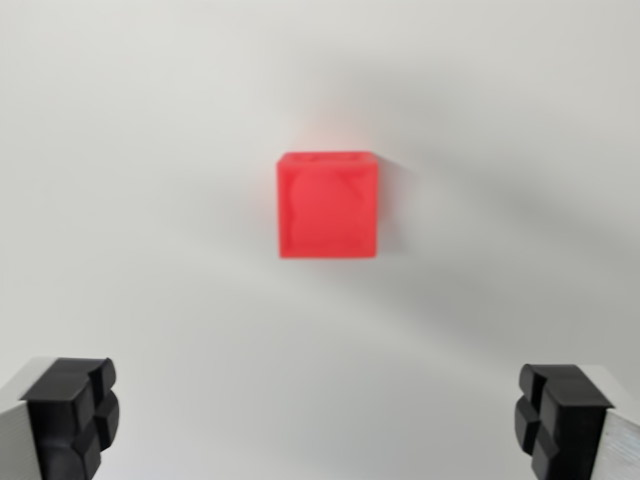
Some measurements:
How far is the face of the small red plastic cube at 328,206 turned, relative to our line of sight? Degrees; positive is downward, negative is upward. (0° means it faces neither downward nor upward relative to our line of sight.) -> 9
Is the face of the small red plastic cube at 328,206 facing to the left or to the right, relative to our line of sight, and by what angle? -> To the right by 2 degrees.
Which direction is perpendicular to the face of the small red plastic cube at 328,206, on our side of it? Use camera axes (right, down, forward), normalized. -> [0.02, 0.23, -0.97]
